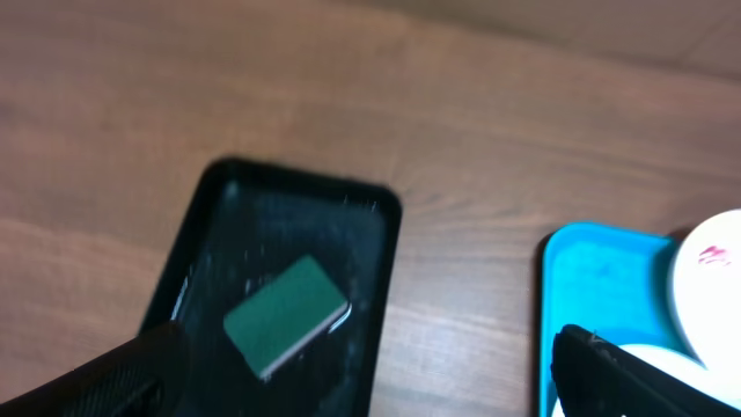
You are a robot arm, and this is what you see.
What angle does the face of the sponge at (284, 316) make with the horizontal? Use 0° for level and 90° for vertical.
2 degrees
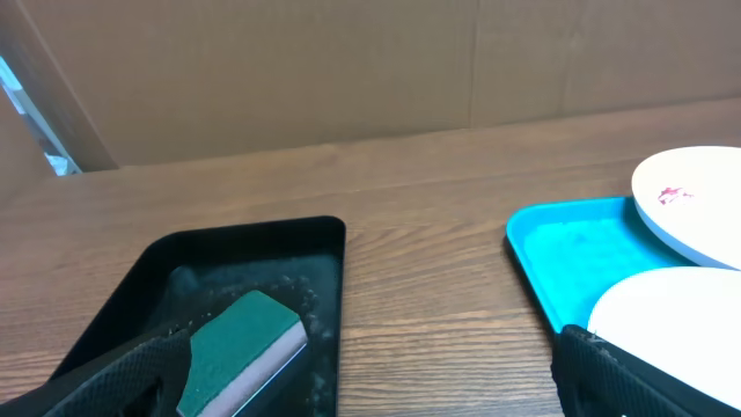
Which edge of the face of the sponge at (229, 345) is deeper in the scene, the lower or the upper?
Upper
